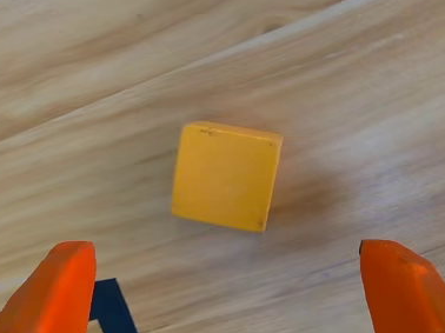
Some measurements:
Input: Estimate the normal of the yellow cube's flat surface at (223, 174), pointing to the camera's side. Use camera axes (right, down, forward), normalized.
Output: [-0.12, 0.10, -0.99]
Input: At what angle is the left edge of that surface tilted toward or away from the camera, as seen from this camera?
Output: Away by 7 degrees.
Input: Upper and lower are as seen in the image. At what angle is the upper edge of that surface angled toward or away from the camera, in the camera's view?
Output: Toward by 7 degrees.
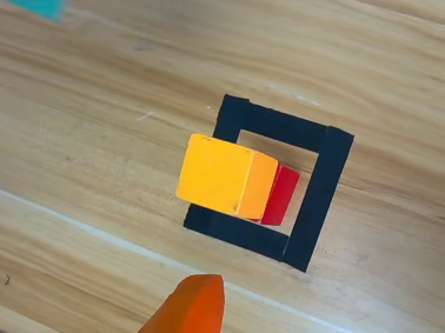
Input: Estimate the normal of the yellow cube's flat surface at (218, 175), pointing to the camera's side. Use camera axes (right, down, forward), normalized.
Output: [-0.42, -0.17, -0.89]
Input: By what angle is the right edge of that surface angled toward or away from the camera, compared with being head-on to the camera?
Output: Toward by 25 degrees.
